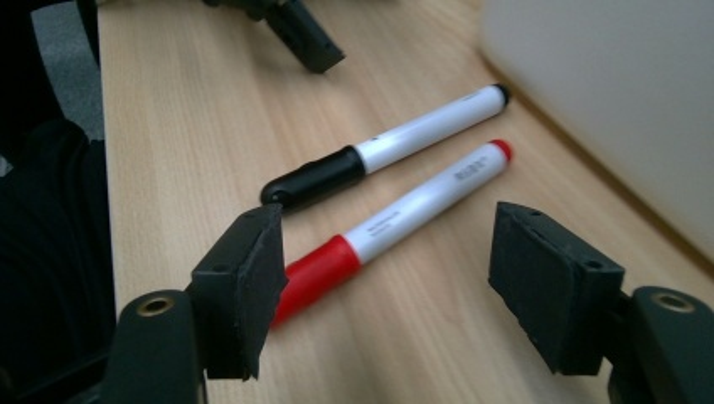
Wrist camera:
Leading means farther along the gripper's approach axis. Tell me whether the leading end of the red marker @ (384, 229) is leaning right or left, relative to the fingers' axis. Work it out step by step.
Ends: right (508, 146); left (262, 310)
Axis, left to right (right, down, forward): x=0.81, y=-0.51, z=0.29
Fingers: x=-0.01, y=-0.31, z=0.95
Result: Right
